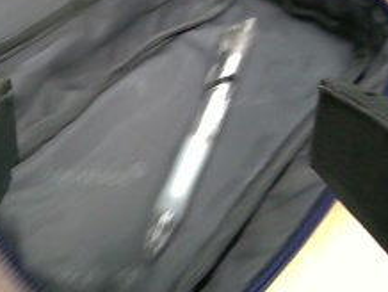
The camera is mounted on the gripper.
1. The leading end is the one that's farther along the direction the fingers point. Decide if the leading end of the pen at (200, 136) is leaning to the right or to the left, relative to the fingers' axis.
to the right
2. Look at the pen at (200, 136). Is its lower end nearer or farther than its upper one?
nearer
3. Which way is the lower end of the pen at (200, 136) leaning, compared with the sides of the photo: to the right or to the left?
to the left
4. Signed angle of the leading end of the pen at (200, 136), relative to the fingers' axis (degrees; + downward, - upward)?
-34
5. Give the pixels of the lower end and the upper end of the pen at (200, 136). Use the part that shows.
(151, 260) and (247, 16)
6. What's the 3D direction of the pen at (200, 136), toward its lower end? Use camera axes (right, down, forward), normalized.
(-0.33, 0.80, -0.50)
